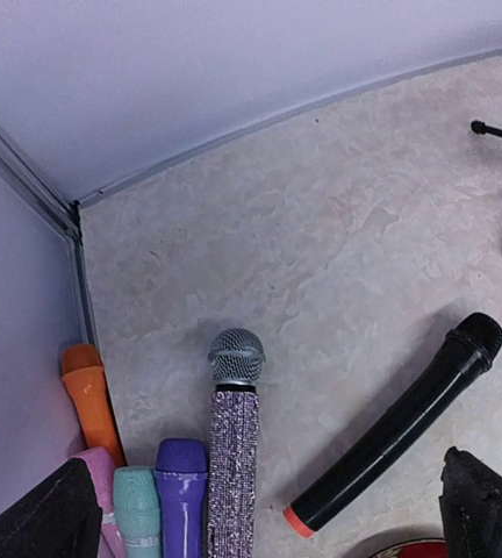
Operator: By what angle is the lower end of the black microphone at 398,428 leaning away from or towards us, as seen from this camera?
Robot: Towards us by 4 degrees
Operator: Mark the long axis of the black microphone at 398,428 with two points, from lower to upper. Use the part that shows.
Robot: 293,526 and 493,319
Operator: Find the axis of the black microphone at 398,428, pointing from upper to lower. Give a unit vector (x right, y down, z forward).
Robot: [-0.72, 0.69, -0.07]
